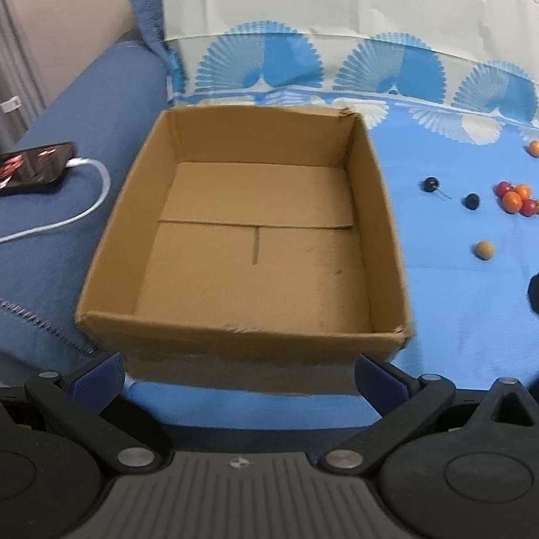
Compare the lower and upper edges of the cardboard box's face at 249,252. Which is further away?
upper
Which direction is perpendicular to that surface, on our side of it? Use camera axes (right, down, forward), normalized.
(0.00, -0.57, -0.82)
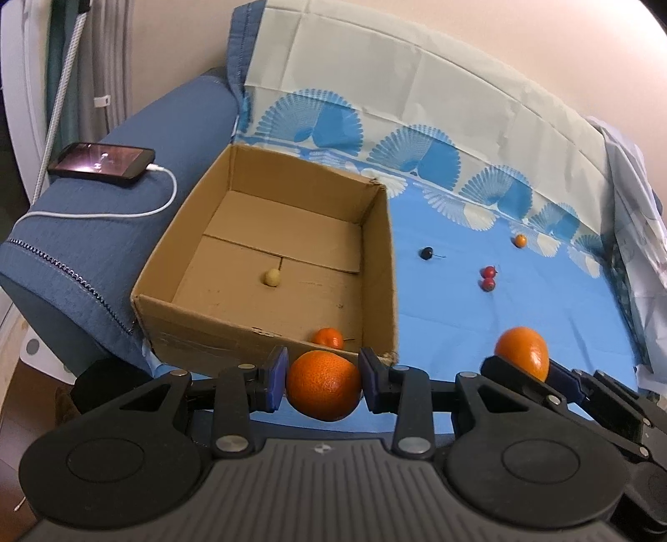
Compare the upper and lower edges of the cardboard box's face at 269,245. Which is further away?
upper
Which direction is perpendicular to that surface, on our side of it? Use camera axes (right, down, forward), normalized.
(0.28, -0.62, -0.73)
